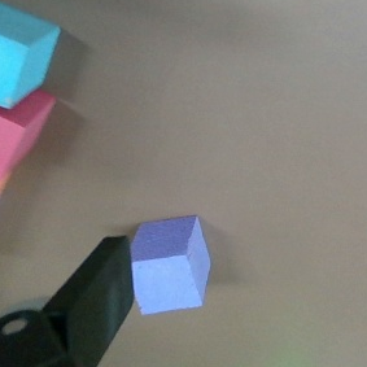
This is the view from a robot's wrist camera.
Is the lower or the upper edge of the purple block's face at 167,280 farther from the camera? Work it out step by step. Normal (right, down, forward): (-0.19, 0.53, -0.83)
Result: lower
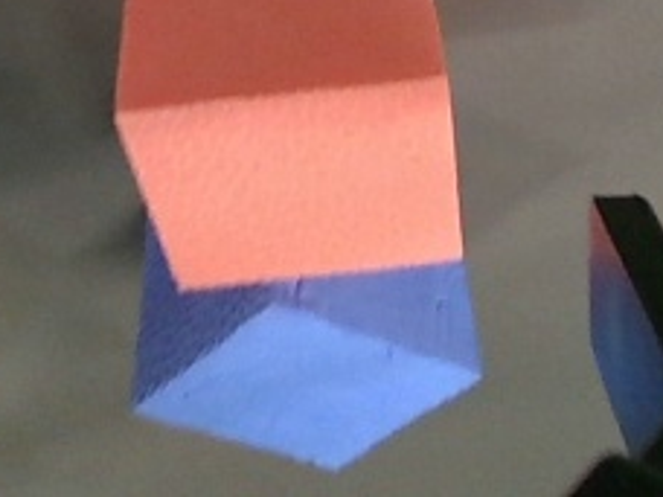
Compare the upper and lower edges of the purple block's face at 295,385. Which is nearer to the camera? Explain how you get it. Normal (right, down, forward): (0.03, 0.83, -0.55)
Result: upper
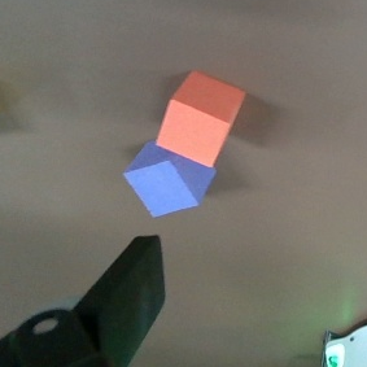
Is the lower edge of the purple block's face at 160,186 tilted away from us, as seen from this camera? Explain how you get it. Normal (right, down, forward): (-0.35, 0.60, -0.72)
Result: yep
